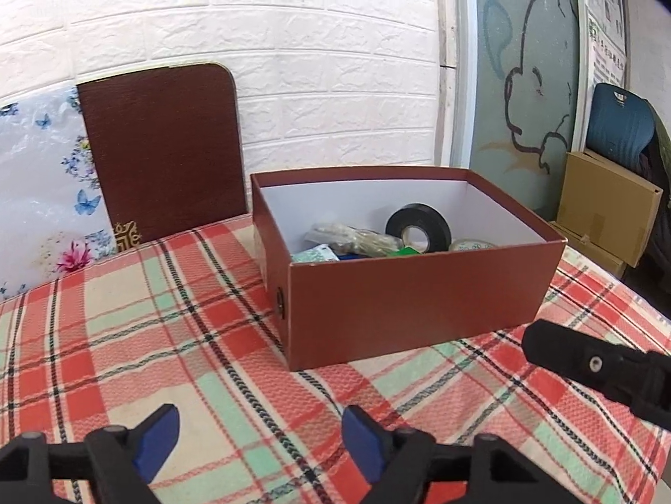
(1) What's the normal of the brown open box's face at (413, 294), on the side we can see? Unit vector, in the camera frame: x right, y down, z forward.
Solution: [0.31, 0.54, -0.78]
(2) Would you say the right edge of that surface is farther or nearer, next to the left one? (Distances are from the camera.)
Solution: farther
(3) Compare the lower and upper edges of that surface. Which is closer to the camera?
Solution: the upper edge
